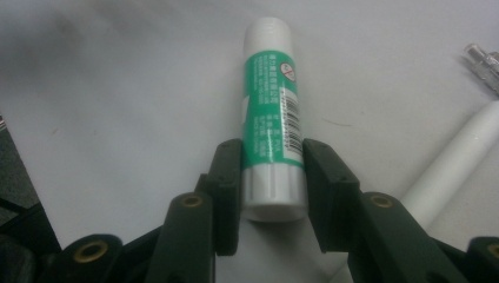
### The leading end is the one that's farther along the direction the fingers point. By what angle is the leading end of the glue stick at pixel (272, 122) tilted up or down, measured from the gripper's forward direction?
43° up

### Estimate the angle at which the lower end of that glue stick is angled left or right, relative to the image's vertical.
2° right

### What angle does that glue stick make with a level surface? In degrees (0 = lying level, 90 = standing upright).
0°

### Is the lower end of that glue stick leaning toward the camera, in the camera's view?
yep

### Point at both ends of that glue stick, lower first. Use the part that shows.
(275, 221) and (268, 17)

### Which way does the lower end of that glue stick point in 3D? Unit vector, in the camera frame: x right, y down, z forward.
x=-0.02, y=0.88, z=-0.48

